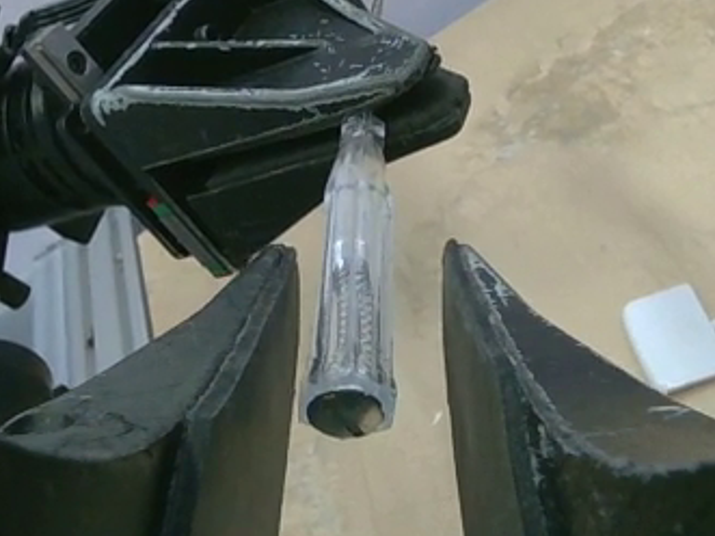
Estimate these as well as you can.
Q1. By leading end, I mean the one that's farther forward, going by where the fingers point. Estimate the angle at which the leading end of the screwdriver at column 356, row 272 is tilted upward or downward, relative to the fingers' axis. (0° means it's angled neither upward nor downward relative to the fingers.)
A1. 17° down

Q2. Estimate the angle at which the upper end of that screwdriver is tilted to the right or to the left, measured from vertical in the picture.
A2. 2° right

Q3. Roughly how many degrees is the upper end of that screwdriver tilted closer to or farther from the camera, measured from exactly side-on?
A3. 52° farther

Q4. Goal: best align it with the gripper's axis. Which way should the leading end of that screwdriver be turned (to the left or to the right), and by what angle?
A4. 0°

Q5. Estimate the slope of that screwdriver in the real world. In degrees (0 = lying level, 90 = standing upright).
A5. 8°

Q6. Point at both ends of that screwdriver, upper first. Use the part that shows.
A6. column 362, row 113 and column 349, row 438

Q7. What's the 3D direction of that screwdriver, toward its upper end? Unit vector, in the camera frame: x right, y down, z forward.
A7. [0.02, -0.65, 0.76]

